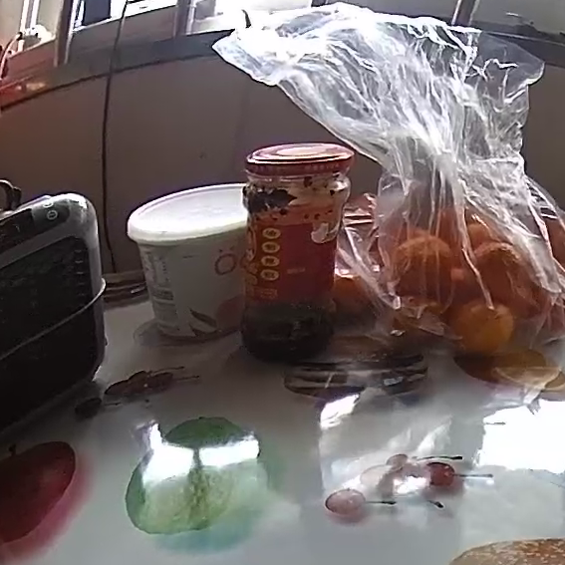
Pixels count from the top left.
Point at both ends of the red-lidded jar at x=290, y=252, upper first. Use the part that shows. x=298, y=144 and x=289, y=361
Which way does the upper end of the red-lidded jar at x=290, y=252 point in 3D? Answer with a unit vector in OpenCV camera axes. x=-0.04, y=-0.92, z=-0.39
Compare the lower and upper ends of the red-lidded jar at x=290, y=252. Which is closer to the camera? The upper end.
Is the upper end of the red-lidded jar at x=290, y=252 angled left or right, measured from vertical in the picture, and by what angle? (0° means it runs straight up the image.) 2° right.
